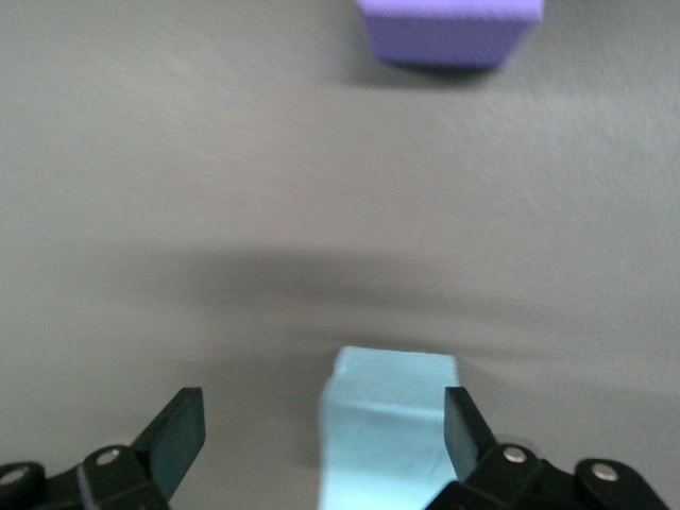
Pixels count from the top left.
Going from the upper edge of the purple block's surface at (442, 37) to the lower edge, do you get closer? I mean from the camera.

Nope.

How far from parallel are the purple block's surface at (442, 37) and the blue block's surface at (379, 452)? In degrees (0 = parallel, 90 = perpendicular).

87°.

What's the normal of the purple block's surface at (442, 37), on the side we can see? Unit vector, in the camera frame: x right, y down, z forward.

(-0.09, 0.99, 0.10)

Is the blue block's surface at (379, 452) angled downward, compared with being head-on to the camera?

Yep.

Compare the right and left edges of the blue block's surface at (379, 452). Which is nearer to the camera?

The right edge.

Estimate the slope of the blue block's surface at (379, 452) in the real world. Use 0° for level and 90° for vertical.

2°.

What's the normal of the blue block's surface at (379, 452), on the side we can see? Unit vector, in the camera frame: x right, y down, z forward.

(-0.21, 0.13, -0.97)

